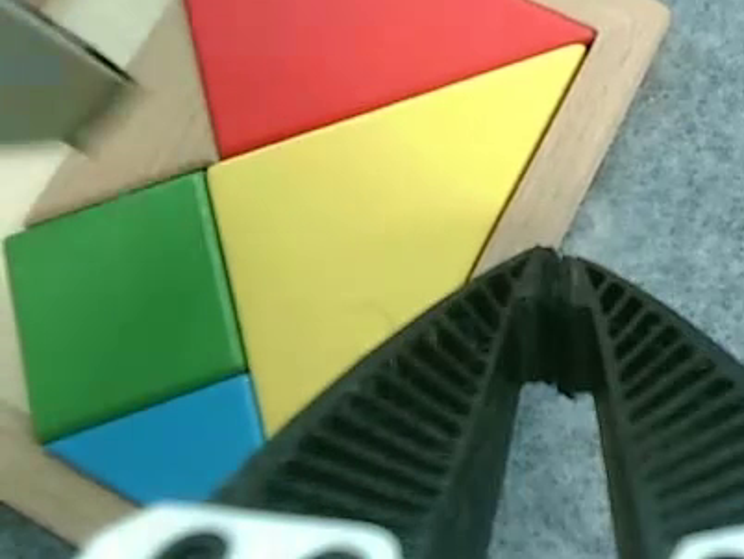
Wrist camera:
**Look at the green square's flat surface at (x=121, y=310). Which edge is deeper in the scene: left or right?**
The left edge.

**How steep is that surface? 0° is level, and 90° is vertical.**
2°.

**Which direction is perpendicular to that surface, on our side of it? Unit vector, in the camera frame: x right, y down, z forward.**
[-0.32, -0.06, -0.94]

